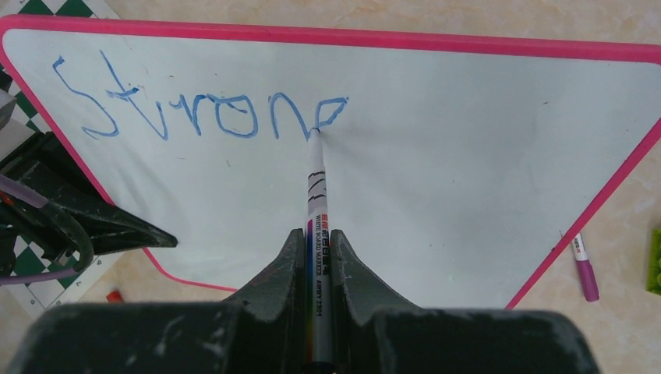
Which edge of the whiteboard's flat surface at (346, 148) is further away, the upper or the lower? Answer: lower
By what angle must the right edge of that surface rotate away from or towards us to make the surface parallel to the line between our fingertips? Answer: turn it 9 degrees away from us
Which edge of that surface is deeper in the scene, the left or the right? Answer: left
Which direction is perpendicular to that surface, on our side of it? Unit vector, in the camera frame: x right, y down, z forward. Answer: [-0.16, 0.71, -0.68]
